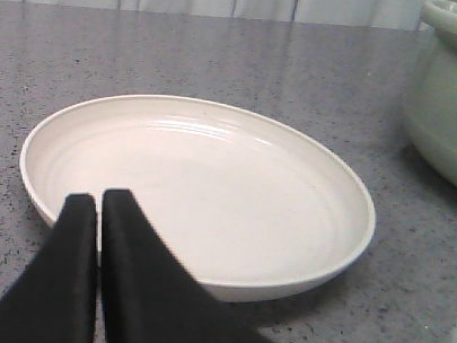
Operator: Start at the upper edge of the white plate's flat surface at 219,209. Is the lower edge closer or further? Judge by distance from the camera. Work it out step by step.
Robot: Normal (right, down, forward): (0.18, -0.84, -0.51)
Result: Closer.
